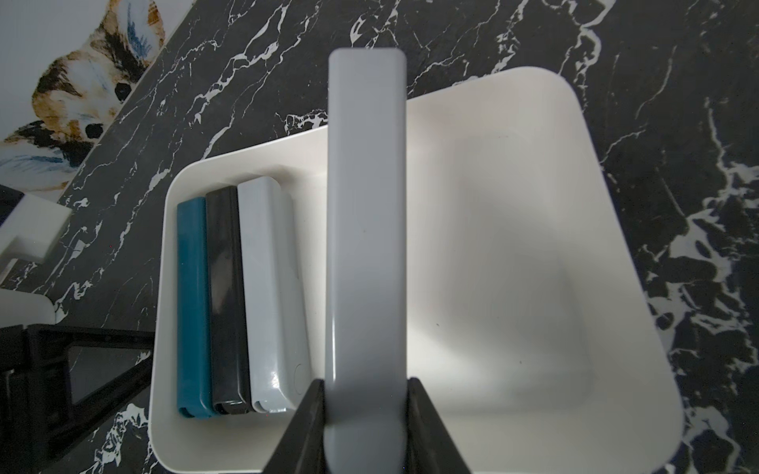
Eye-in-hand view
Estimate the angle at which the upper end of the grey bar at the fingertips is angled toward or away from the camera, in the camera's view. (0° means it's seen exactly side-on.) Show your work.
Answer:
Ends: upper column 367, row 48; lower column 366, row 473
Axis, lower to upper (right, down, forward): x=0.00, y=-0.99, z=0.12
Result: Away from the camera by 6 degrees
